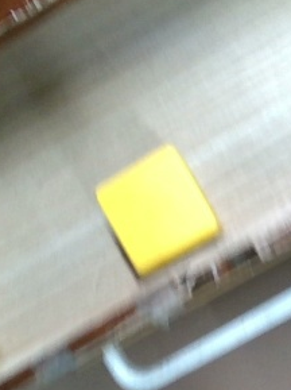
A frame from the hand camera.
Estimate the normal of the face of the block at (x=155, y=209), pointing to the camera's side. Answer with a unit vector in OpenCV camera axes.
[-0.19, -0.25, -0.95]

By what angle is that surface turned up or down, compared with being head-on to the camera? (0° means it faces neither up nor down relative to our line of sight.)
13 degrees up

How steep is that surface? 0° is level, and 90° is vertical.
5 degrees

